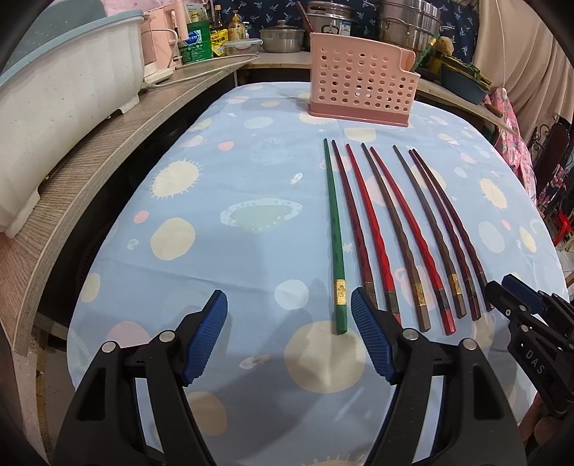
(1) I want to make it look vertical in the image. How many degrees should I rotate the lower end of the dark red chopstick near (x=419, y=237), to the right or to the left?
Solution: turn it 23° left
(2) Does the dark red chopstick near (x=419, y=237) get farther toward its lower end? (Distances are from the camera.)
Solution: no
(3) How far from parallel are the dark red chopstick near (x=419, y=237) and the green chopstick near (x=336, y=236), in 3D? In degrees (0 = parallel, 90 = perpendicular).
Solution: 7°
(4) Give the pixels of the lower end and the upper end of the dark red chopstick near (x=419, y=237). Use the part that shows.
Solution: (x=451, y=334) and (x=370, y=147)
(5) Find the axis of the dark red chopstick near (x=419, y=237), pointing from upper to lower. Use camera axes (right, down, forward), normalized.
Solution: [0.06, 0.80, -0.59]
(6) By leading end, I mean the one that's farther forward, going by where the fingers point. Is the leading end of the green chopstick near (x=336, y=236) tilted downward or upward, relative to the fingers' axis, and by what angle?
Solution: 38° up
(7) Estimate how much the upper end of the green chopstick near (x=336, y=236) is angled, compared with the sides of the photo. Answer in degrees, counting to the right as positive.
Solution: -5
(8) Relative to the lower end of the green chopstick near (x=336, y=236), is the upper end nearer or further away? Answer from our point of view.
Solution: further away
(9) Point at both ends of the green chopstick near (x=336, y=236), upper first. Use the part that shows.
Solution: (x=325, y=138) and (x=340, y=334)
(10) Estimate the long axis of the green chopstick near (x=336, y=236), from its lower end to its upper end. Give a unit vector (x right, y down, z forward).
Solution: [0.06, -0.81, 0.59]
